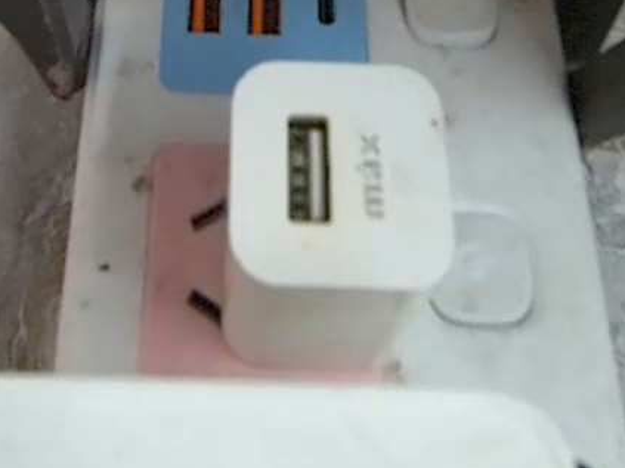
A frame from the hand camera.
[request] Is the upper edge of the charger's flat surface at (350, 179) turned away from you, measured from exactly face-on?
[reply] Yep
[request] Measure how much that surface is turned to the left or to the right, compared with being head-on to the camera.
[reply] To the right by 8°
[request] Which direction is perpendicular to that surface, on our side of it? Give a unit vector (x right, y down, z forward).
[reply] [0.09, -0.25, -0.96]
